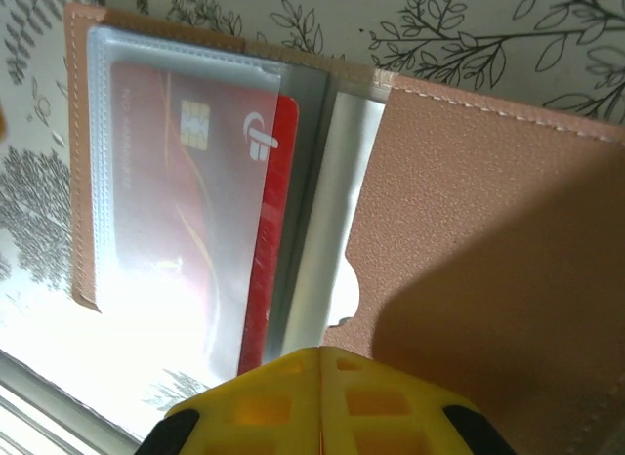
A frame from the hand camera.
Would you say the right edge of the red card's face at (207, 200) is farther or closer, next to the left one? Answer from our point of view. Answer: Closer
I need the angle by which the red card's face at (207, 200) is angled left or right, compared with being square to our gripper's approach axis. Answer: Left by 26 deg
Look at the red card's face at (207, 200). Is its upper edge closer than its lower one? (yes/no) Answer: Yes
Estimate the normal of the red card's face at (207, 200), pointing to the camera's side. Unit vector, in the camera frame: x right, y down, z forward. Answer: [-0.44, 0.30, -0.85]
